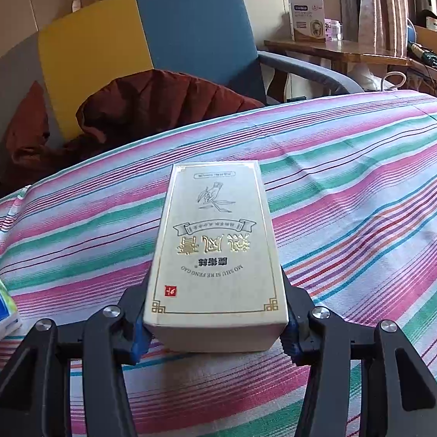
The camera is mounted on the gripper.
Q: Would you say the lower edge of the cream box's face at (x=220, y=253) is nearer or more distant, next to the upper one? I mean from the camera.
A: nearer
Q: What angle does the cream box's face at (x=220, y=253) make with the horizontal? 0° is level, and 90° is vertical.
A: 6°
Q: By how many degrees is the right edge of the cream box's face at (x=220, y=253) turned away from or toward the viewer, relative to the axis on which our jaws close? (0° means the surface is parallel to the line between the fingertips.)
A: toward by 3°
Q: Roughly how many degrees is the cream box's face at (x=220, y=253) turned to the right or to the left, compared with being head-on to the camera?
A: left by 2°
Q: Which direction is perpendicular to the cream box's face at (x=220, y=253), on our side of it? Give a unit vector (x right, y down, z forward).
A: (-0.04, -0.65, -0.76)
